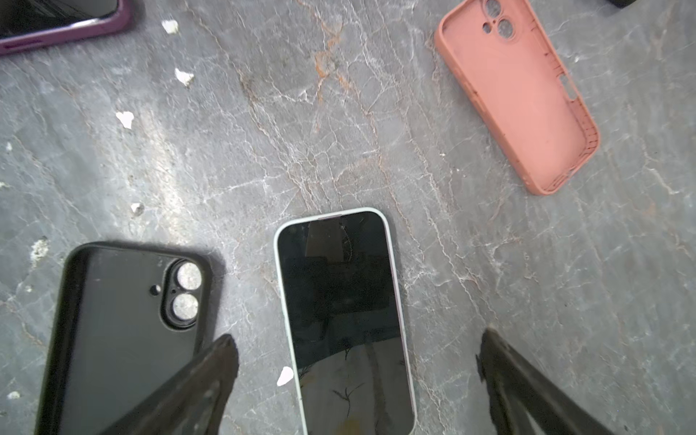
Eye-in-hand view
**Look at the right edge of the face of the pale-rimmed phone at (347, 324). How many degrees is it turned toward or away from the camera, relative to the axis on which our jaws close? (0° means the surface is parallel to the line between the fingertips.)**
away from the camera by 8 degrees

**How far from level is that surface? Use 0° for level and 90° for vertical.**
4 degrees

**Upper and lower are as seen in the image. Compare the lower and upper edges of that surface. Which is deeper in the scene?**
the lower edge

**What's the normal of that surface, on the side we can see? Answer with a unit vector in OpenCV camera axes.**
[0.11, 0.08, -0.99]

